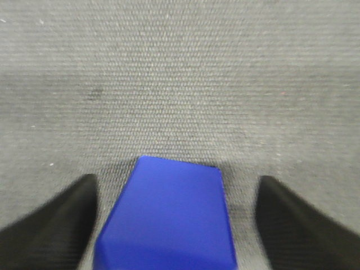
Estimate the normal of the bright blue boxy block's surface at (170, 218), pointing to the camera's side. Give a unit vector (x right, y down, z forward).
x=0.13, y=-0.94, z=-0.32
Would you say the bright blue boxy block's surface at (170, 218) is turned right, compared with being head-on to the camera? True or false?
true
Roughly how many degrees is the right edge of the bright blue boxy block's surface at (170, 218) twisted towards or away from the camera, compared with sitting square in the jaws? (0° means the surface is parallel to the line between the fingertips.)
6° away
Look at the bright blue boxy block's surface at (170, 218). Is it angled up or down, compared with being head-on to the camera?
up
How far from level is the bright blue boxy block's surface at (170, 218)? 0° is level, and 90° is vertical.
89°
